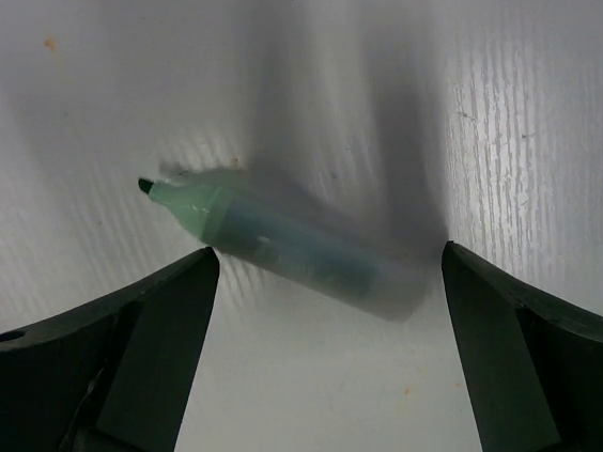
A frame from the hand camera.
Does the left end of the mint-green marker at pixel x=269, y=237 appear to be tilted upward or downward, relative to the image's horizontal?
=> Upward
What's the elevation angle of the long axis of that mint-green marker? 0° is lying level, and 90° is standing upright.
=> 5 degrees
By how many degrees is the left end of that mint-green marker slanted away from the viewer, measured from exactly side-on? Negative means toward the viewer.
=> -7
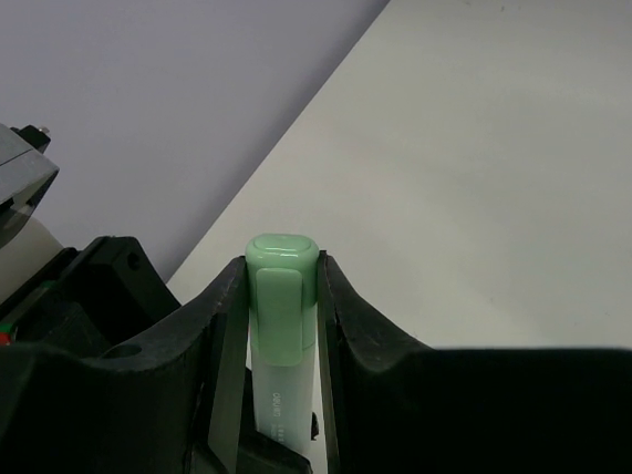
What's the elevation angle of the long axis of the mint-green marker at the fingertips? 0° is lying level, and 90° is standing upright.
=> 47 degrees
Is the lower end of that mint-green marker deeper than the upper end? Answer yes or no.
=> Yes
